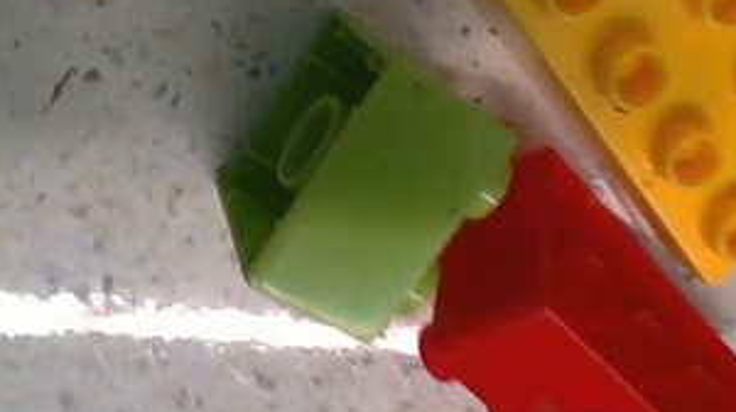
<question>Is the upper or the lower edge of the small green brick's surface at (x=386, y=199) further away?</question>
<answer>The lower edge</answer>
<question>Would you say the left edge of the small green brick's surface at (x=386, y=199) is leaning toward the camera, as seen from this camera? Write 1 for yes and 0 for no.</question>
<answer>1</answer>
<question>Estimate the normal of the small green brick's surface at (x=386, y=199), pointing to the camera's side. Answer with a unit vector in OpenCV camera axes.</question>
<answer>x=0.23, y=0.37, z=-0.90</answer>
